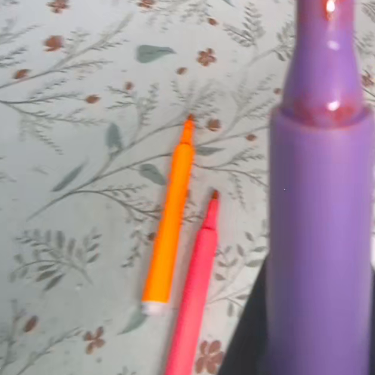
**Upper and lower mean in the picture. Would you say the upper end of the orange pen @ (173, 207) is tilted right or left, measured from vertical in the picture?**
right

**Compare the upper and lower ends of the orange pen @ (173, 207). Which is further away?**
upper

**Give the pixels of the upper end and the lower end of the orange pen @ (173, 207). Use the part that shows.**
(190, 115) and (153, 314)

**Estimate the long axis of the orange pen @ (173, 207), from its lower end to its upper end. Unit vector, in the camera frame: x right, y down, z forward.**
[0.13, -0.95, 0.28]

